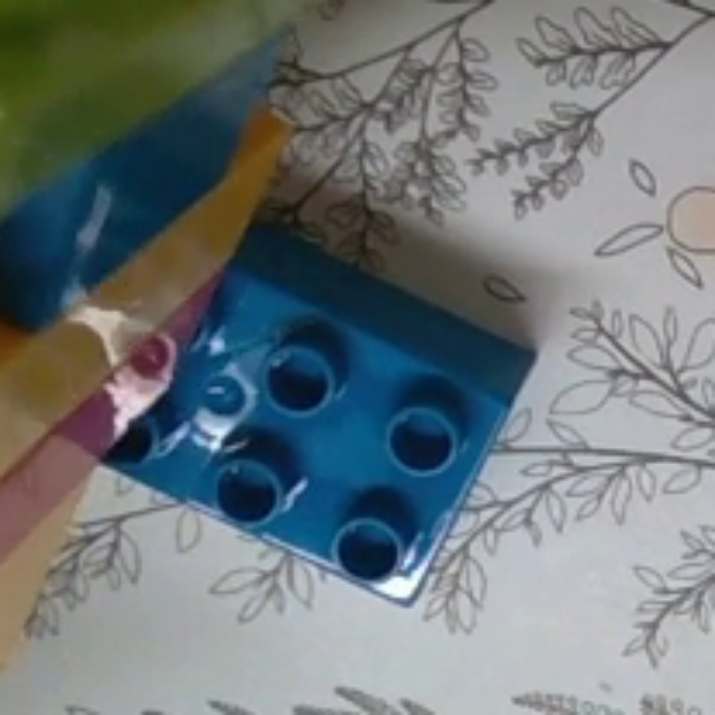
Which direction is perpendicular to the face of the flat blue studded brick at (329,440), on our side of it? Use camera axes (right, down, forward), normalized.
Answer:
(-0.25, 0.22, -0.94)
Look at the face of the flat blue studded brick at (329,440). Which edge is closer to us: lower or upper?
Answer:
upper
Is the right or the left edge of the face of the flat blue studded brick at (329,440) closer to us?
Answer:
right
